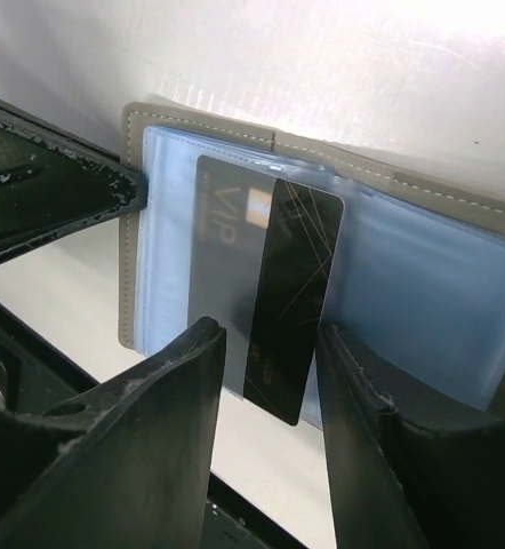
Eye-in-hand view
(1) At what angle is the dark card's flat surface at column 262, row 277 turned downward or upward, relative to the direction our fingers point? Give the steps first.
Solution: Normal (right, down, forward): [-0.52, 0.31, -0.80]
Fingers: [0.04, -0.77, 0.64]
Result: 30° up
